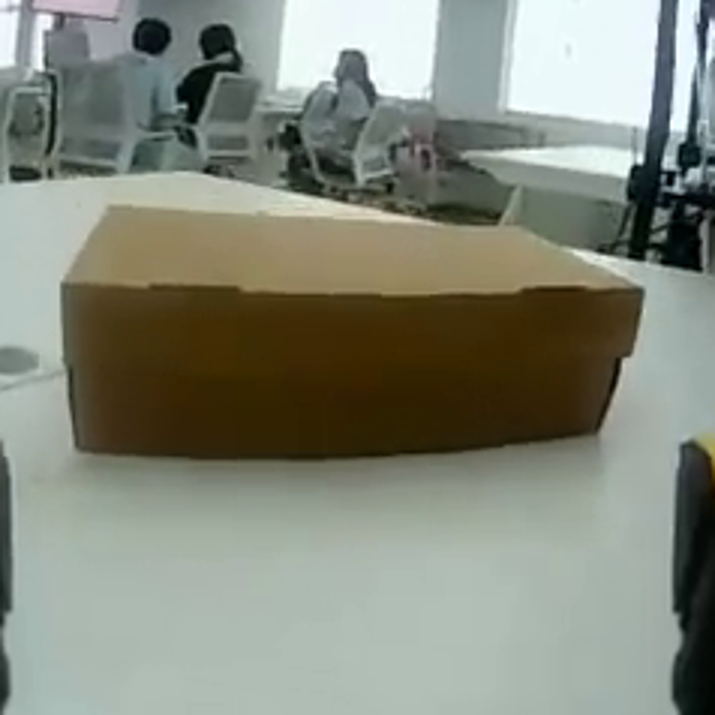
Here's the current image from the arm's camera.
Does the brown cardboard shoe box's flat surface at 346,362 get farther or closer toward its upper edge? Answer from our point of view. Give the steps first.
Normal (right, down, forward): x=0.23, y=0.49, z=-0.84
Result: Closer

